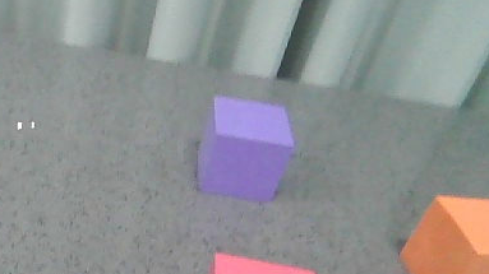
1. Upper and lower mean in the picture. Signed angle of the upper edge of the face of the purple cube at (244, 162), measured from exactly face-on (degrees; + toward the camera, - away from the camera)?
37
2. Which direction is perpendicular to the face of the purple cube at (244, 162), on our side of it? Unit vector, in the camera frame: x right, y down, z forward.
[0.04, 0.57, -0.82]
